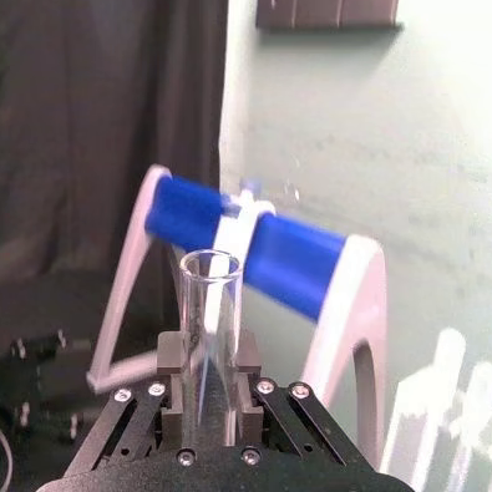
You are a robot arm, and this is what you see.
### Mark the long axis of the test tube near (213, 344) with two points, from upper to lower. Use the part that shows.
(218, 250) and (207, 448)

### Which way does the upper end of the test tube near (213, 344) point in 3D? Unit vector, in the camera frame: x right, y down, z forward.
(0.07, -0.94, -0.32)

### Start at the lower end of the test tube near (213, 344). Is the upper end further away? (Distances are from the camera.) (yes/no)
no

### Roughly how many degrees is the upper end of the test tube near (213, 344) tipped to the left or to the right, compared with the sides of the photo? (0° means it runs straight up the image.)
right by 3 degrees

